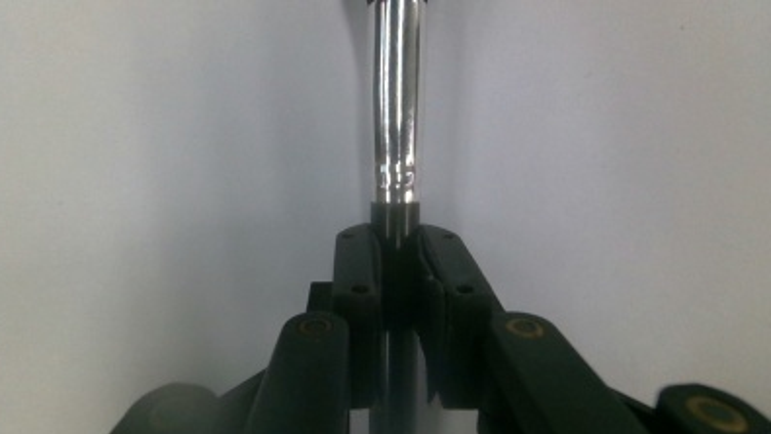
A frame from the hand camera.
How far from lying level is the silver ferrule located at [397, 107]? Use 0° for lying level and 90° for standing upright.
8°

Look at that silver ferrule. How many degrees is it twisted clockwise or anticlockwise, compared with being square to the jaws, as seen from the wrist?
1° clockwise

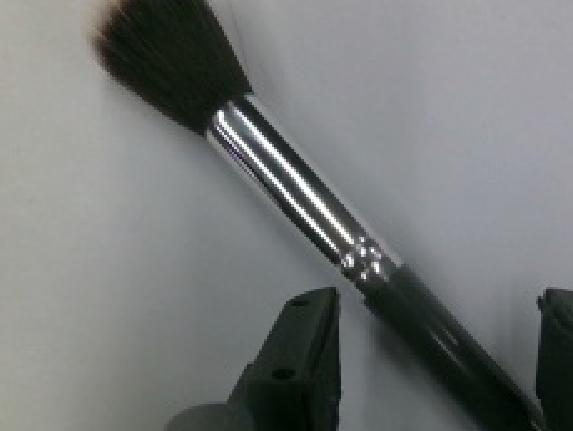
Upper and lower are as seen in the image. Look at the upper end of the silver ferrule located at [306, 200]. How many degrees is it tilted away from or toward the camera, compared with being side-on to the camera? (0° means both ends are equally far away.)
13° away

